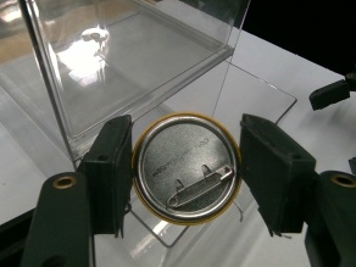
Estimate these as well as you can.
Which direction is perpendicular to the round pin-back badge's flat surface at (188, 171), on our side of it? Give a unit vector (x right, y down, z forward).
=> x=0.04, y=-0.17, z=-0.98
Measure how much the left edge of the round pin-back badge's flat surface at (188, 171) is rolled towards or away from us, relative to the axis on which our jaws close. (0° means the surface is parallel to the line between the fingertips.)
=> away by 2°
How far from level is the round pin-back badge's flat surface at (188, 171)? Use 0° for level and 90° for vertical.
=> 30°
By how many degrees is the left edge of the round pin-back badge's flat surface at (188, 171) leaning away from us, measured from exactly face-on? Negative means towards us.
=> -5
